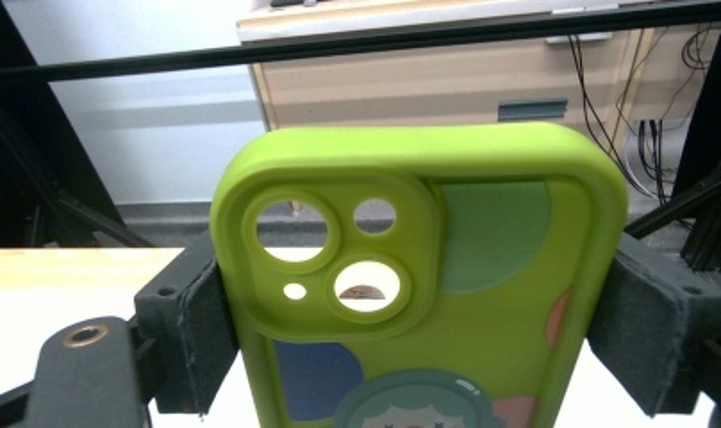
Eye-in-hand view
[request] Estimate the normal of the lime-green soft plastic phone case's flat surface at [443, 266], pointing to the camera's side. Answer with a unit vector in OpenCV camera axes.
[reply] x=-0.01, y=0.44, z=-0.90
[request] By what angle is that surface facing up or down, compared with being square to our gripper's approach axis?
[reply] 8° down.
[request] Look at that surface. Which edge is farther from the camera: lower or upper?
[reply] The lower edge.
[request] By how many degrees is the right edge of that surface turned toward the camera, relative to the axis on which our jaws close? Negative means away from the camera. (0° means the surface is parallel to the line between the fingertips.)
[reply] -1
